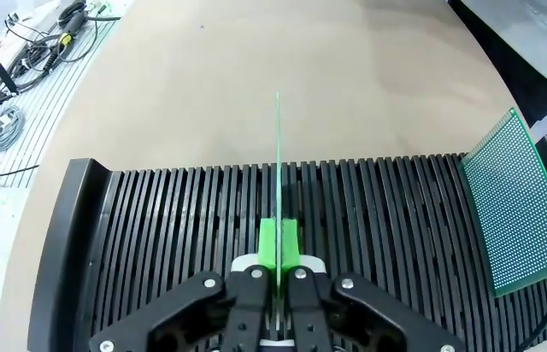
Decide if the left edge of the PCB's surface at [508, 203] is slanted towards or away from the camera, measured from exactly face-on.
away
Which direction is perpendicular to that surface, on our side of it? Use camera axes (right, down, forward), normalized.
x=-0.99, y=-0.07, z=-0.14
